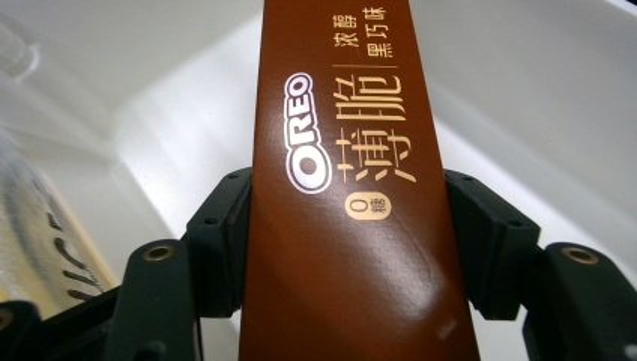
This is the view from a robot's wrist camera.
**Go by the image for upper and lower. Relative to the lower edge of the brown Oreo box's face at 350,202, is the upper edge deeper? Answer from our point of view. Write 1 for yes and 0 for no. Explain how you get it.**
Normal (right, down, forward): [0.01, -0.40, -0.92]
Result: 1

